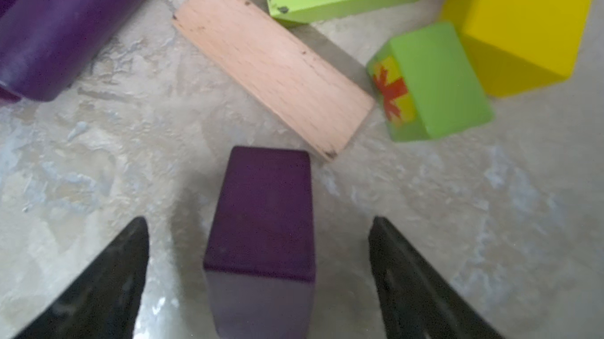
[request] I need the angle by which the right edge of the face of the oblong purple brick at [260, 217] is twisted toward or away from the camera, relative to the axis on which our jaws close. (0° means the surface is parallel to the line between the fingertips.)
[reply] Toward the camera by 2 deg.
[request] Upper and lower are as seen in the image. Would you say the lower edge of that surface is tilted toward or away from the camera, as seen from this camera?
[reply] Toward the camera.
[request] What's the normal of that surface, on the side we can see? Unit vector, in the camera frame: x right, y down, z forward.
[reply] (0.05, -0.67, -0.74)
